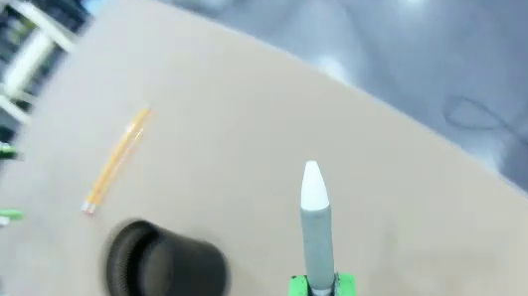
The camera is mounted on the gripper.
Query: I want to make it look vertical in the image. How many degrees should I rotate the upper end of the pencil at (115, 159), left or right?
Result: turn it 31° left
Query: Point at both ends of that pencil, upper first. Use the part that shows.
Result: (148, 108) and (85, 212)
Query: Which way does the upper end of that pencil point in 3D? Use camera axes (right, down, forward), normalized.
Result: (0.54, -0.82, 0.18)
